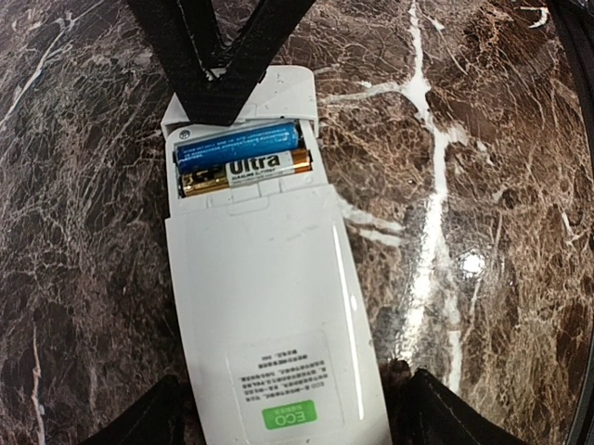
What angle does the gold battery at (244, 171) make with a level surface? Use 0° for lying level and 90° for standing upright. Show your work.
Ends: right (310, 158); left (179, 187)
Axis, left to right (right, down, forward): x=0.98, y=-0.20, z=0.05
Up: x=0.00, y=-0.26, z=-0.96
Result: 0°
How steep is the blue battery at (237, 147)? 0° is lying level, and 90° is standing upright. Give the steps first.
Ends: left (176, 162); right (298, 133)
Axis, right to left (right, down, forward): x=-0.97, y=0.22, z=-0.05
Up: x=0.00, y=-0.26, z=-0.96
Result: 1°
